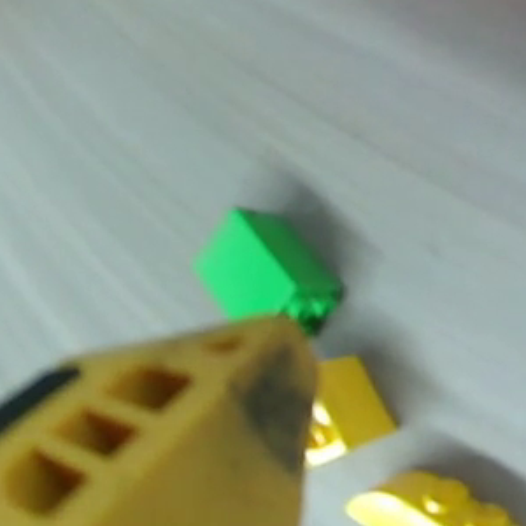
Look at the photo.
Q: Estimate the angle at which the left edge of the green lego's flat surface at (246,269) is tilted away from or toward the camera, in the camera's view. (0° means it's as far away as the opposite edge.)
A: 38° away.
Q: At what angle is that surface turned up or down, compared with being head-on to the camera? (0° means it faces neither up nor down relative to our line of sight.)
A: 0°.
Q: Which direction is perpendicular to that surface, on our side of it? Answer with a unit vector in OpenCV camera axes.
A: x=-0.60, y=-0.01, z=-0.80
